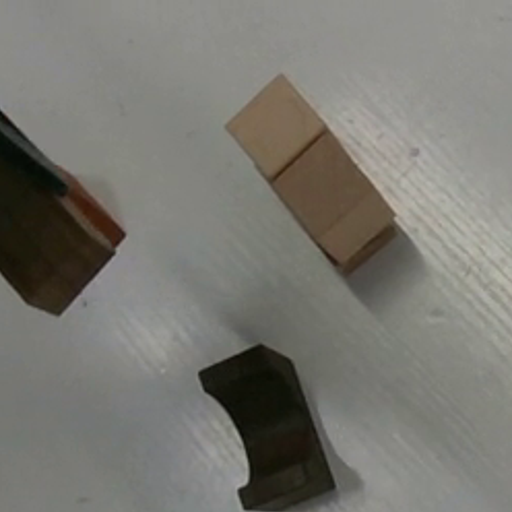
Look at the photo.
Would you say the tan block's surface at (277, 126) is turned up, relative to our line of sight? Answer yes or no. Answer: yes
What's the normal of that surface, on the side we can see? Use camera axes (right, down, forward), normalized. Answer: (-0.44, -0.32, -0.84)
